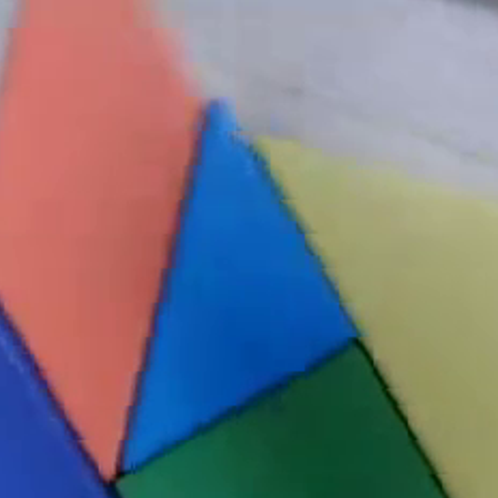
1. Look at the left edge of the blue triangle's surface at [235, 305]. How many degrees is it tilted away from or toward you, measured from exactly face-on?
Away by 7 deg.
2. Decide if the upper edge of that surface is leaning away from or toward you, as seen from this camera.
Away.
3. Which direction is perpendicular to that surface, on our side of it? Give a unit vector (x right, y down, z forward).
[-0.10, -0.21, -0.97]
